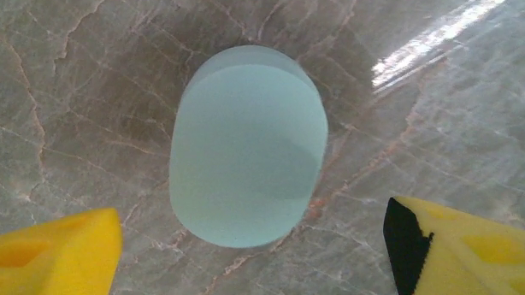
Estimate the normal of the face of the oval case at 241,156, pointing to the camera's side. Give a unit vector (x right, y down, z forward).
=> [0.02, 0.51, -0.86]
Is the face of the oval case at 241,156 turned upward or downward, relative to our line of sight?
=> Downward.
